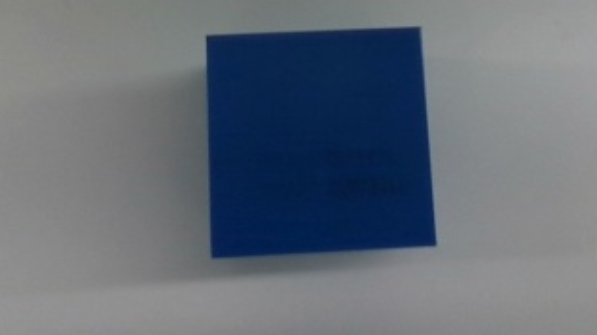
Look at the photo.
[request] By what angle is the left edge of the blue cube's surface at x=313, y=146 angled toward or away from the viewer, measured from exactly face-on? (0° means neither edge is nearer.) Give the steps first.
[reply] Normal (right, down, forward): x=-0.03, y=-0.05, z=-1.00
Result: 1 degree away
